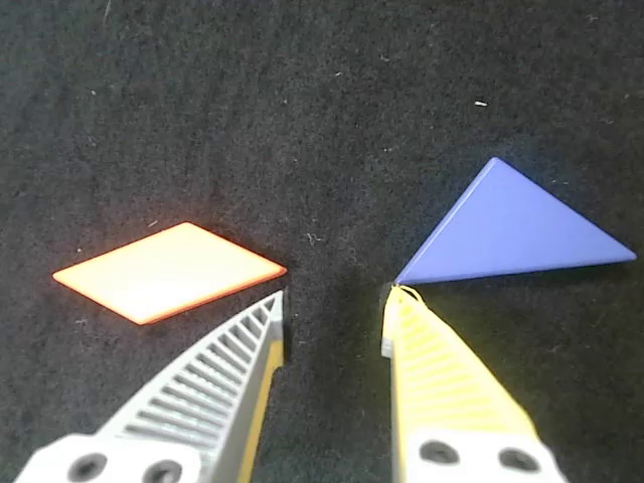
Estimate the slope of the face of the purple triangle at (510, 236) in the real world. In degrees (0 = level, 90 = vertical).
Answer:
2 degrees
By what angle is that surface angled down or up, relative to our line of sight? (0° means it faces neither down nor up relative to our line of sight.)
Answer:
Up by 6 degrees
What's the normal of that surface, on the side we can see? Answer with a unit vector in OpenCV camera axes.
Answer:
(-0.12, -0.08, -0.99)
